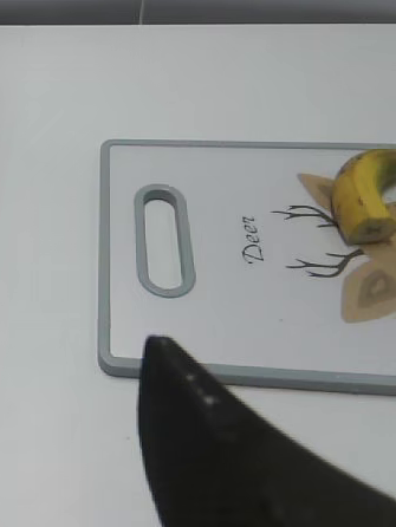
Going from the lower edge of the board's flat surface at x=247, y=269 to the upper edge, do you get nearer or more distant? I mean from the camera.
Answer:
More distant.
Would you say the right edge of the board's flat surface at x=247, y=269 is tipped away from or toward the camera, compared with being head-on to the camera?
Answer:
Away.
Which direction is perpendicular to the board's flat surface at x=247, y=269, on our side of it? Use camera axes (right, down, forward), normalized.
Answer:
(0.15, -0.62, -0.77)
